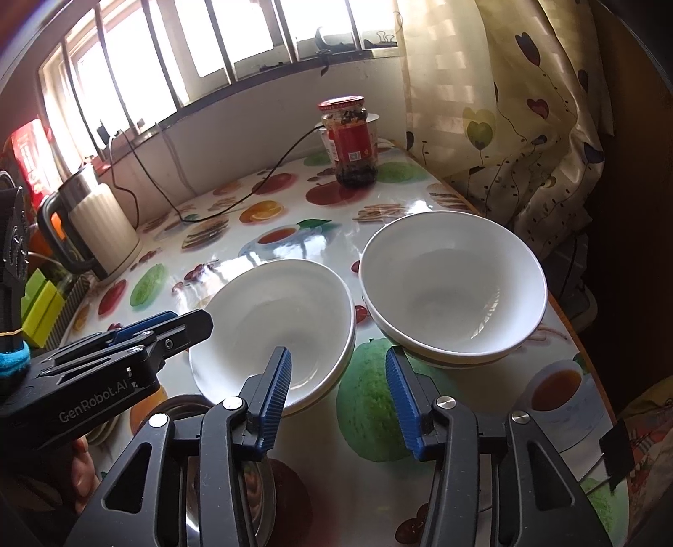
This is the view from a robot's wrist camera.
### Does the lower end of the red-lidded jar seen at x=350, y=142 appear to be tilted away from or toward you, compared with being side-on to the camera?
away from me

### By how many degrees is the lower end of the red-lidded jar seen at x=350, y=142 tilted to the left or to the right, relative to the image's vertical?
to the right by 12 deg

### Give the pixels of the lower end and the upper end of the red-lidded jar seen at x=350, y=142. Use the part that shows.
x=359, y=187 and x=341, y=97

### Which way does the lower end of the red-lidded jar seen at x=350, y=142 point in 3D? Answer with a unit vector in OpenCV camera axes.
(0.21, 0.71, 0.68)

